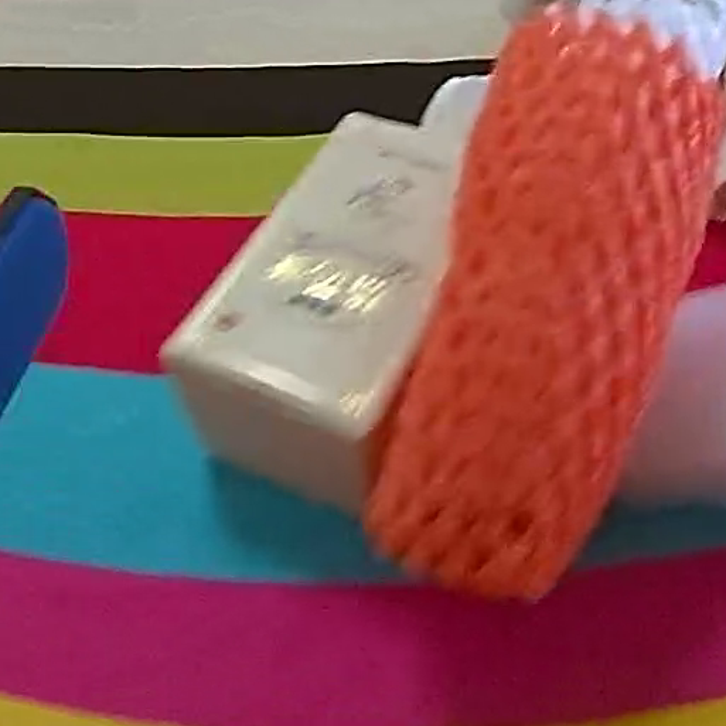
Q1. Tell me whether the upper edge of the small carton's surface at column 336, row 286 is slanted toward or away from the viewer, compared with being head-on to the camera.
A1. Away.

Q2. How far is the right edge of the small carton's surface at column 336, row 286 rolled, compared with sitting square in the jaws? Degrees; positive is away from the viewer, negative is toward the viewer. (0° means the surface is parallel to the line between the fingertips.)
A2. -2

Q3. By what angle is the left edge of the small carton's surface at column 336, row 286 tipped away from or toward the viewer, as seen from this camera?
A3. Away by 7 degrees.

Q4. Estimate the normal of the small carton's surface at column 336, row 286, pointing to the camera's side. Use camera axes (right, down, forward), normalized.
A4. x=-0.08, y=-0.57, z=-0.82

